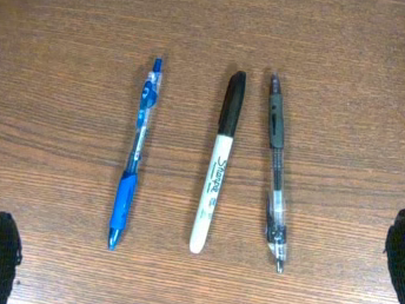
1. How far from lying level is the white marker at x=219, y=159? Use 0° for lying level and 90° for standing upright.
0 degrees
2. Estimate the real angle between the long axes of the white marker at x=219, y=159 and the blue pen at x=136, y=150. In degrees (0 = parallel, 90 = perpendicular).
2 degrees
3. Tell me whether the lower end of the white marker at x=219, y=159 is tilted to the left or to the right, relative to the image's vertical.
to the left
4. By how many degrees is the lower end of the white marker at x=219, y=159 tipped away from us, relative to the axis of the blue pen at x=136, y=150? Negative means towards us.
0
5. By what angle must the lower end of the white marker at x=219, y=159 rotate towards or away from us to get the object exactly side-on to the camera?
turn it 1 degree towards us
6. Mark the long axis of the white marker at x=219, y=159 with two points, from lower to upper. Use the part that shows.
x=195, y=253 and x=240, y=71
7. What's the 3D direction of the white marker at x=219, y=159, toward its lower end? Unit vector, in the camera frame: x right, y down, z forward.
(-0.25, 0.97, 0.00)
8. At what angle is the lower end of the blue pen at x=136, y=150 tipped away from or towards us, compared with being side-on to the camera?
2 degrees away from us
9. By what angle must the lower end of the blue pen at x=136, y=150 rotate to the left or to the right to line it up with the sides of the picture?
turn it 14 degrees to the right
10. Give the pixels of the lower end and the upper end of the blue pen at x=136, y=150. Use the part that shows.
x=111, y=249 and x=159, y=58
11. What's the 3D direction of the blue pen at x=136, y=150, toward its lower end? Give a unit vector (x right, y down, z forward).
(-0.22, 0.97, 0.01)
